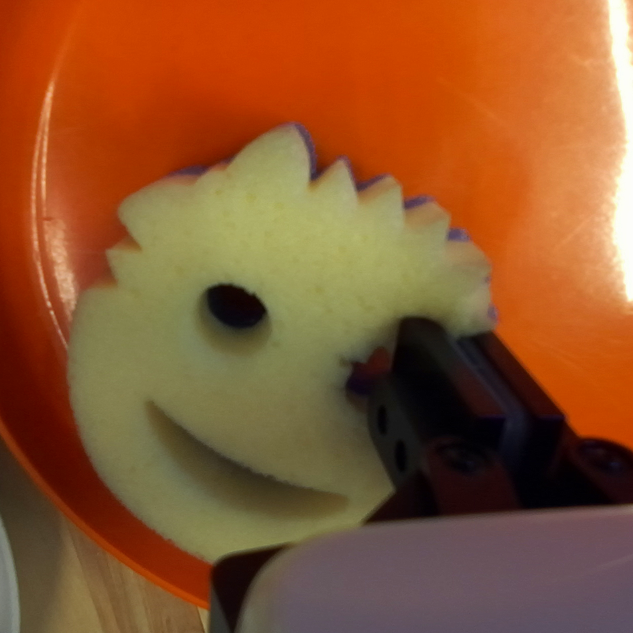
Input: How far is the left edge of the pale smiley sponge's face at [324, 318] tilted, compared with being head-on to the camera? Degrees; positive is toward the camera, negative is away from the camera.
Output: -1
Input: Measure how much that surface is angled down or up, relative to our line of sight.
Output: 18 deg down
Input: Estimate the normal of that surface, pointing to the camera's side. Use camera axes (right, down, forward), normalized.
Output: x=-0.02, y=0.31, z=-0.95
